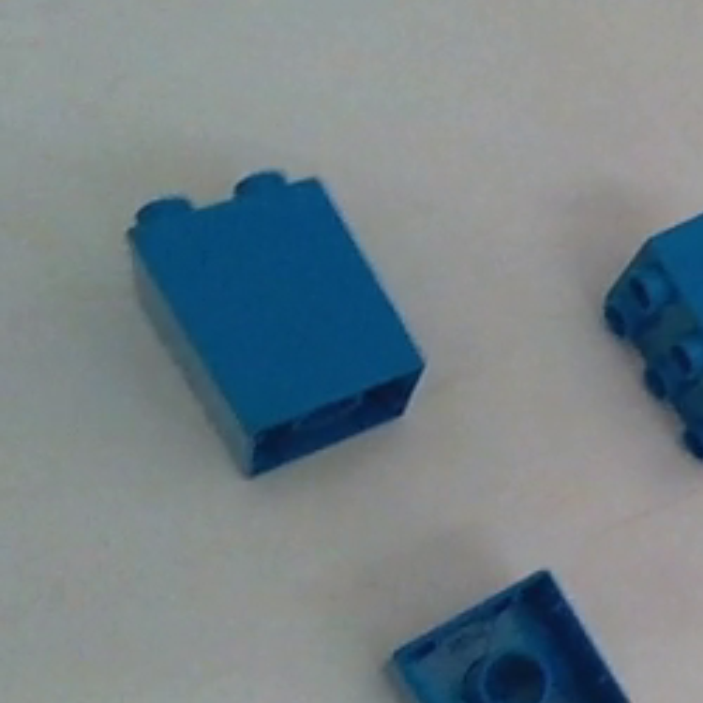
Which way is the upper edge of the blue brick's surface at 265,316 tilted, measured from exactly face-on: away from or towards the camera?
away
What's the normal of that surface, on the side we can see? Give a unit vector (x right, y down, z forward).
[0.08, -0.34, -0.94]
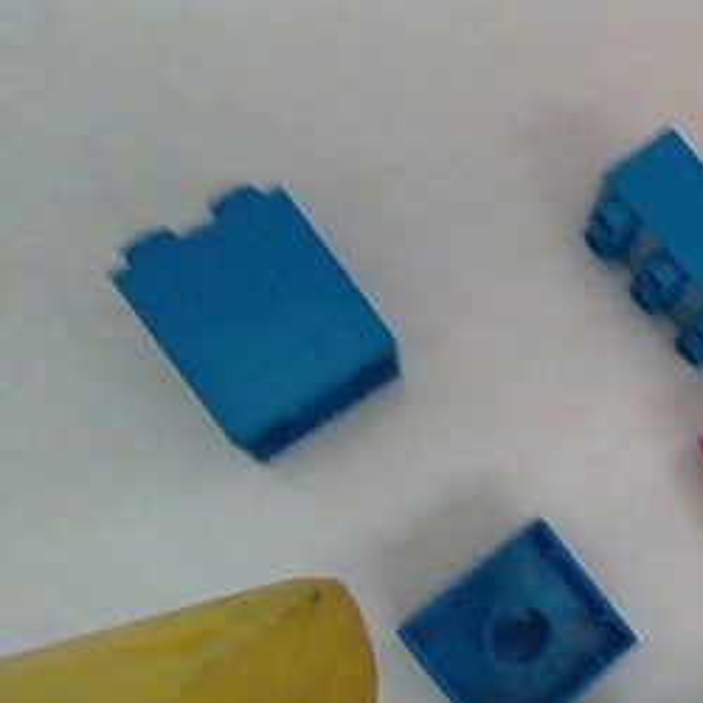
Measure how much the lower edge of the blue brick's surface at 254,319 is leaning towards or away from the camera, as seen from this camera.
14° towards
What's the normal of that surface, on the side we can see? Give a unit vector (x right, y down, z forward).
[-0.07, -0.21, -0.98]
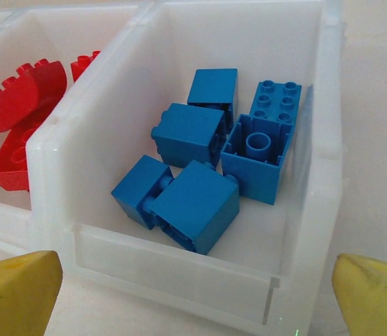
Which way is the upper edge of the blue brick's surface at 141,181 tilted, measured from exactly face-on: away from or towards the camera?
away
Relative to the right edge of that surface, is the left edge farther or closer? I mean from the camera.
farther
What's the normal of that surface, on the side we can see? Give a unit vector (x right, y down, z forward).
[-0.20, -0.56, -0.80]
